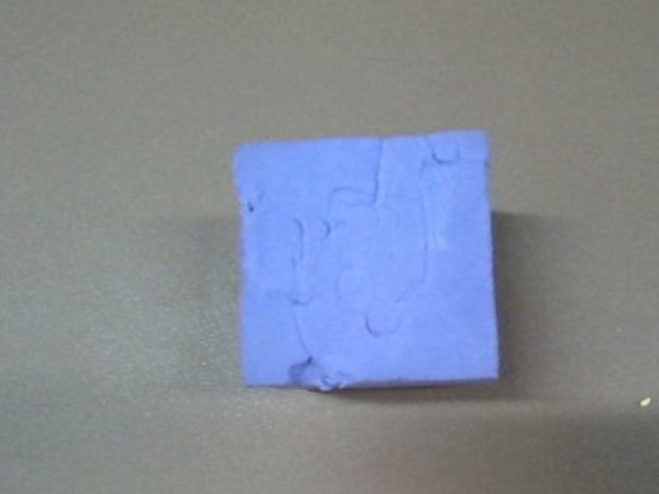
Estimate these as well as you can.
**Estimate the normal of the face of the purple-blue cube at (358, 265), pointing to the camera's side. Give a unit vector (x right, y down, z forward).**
[-0.20, -0.23, -0.95]

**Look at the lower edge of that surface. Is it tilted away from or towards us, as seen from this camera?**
Towards us.

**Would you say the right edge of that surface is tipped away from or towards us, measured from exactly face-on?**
Towards us.

